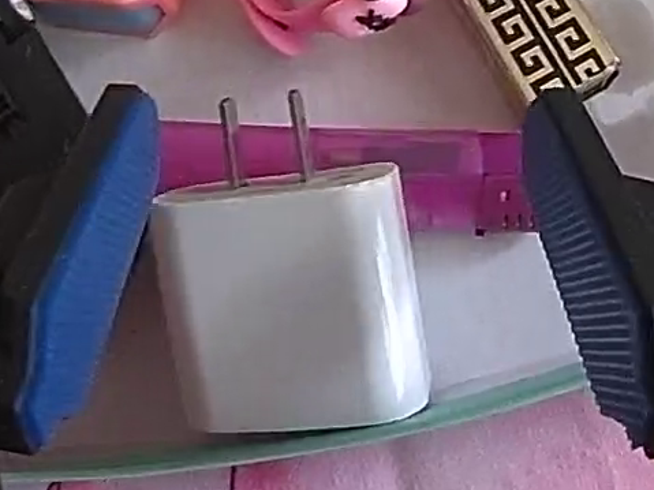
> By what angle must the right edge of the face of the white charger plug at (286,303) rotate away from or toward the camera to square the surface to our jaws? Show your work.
Normal (right, down, forward): (-0.13, 0.20, -0.97)
Line between the fingertips: (1.00, 0.00, 0.00)
Result: Turn it 7° away from the camera.
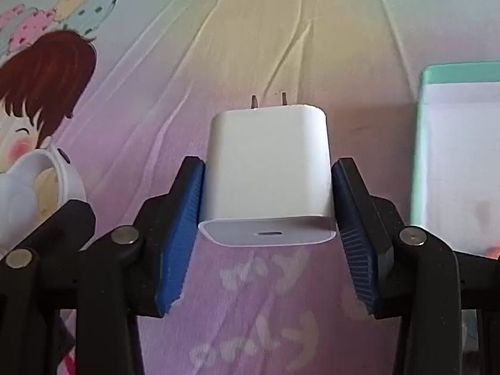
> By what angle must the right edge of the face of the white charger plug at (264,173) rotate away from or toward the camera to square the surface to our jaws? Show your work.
Normal (right, down, forward): (-0.12, -0.32, -0.94)
Line between the fingertips: (1.00, 0.01, -0.03)
Result: Turn it 5° away from the camera.
